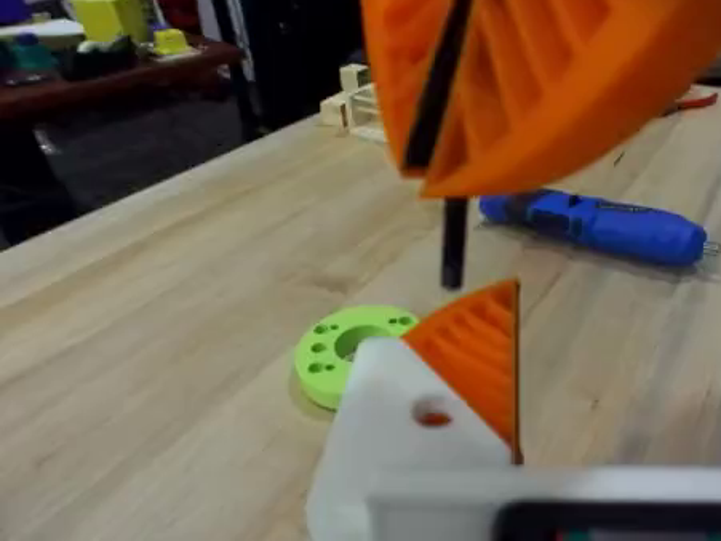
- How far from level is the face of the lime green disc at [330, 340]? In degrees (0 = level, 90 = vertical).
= 0°
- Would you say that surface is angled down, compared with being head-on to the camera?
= No
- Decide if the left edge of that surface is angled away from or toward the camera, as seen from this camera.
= Away
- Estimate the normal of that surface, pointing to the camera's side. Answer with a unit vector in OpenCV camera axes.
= (-0.13, -0.82, -0.55)
